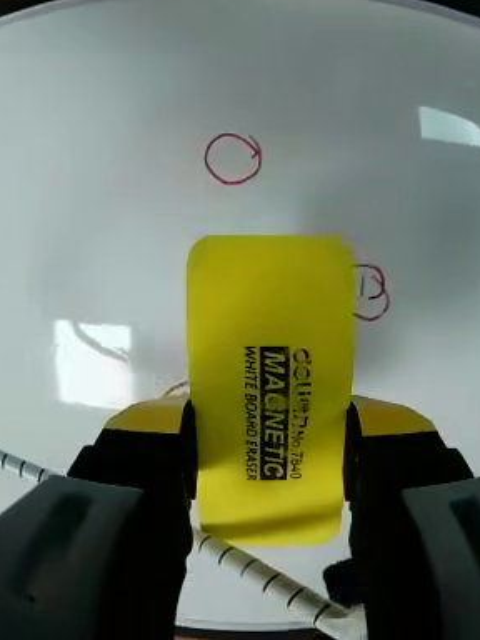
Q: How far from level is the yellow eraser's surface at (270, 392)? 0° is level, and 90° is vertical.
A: 4°
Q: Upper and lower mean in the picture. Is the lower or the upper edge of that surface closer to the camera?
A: upper
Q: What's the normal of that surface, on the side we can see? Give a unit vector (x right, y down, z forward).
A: (-0.06, 0.08, -0.99)
